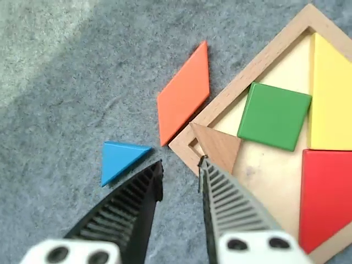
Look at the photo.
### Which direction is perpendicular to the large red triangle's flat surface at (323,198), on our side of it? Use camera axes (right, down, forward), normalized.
x=-0.20, y=0.11, z=-0.97

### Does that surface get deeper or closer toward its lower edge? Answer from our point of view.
Deeper

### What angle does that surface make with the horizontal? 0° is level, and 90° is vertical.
2 degrees

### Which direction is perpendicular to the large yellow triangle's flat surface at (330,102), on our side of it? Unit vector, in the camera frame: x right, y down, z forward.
x=-0.18, y=0.06, z=-0.98

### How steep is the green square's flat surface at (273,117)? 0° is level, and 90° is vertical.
1 degree

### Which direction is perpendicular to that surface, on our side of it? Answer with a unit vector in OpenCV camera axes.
x=-0.20, y=0.07, z=-0.98

